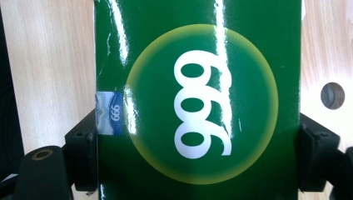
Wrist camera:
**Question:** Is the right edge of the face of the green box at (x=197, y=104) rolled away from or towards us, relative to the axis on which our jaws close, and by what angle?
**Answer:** 1 deg away from us

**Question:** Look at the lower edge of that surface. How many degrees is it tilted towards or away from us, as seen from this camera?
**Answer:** 4 deg away from us

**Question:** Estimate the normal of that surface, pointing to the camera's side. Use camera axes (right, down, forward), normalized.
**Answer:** [0.03, 0.05, -1.00]

